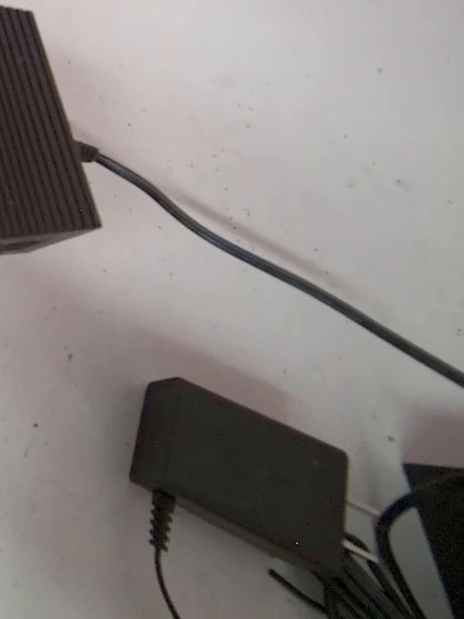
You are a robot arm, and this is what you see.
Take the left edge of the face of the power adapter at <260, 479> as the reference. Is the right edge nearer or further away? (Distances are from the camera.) further away
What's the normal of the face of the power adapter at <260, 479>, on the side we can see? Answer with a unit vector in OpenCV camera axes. (0.51, -0.22, -0.83)
